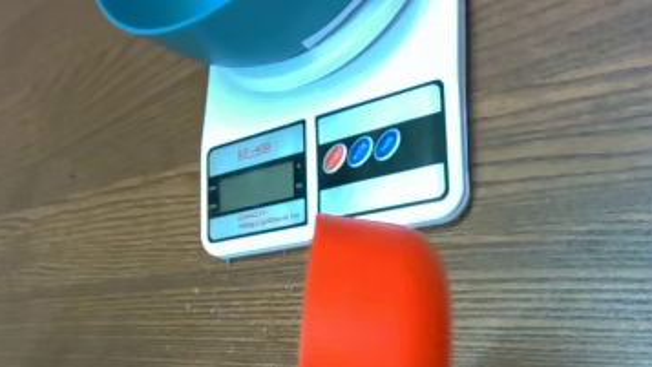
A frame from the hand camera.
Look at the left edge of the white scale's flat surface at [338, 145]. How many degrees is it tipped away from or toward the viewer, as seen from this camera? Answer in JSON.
{"direction": "away", "degrees": 32}
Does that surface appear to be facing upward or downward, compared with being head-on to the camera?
up
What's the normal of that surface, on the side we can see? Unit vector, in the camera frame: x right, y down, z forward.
[-0.52, -0.27, -0.81]
